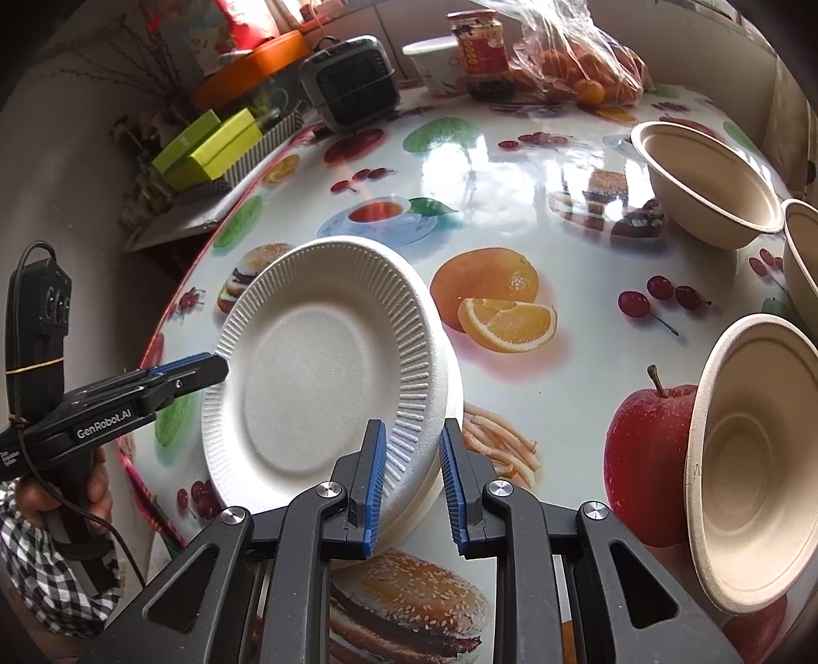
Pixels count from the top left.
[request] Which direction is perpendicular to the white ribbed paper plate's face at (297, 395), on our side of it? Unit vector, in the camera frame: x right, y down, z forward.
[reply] [-0.39, -0.39, -0.84]
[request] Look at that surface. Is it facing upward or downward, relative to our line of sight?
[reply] Up.
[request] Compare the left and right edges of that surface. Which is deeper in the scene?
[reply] Left.
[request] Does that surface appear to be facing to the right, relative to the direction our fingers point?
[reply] No.
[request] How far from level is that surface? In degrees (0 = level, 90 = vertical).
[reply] 7°.
